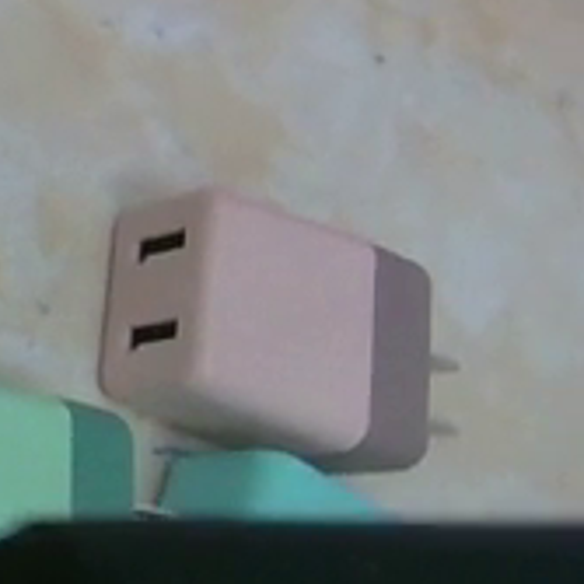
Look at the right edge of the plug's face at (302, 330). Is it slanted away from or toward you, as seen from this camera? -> Away.
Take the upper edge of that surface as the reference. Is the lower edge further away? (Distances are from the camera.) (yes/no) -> No.
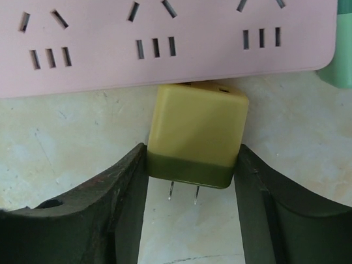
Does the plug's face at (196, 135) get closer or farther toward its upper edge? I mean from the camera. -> Closer.
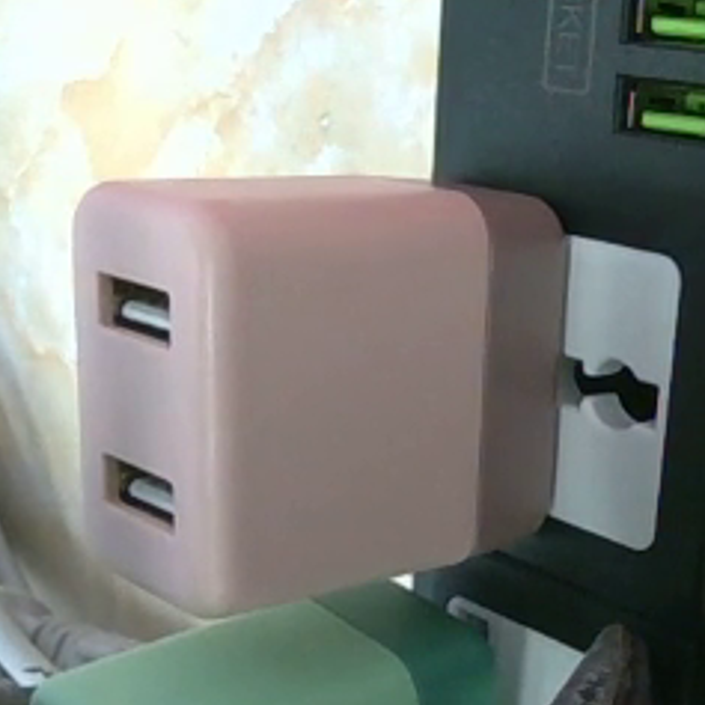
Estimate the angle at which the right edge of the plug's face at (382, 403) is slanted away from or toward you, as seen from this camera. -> Away by 34 degrees.
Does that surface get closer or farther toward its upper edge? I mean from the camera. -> Closer.
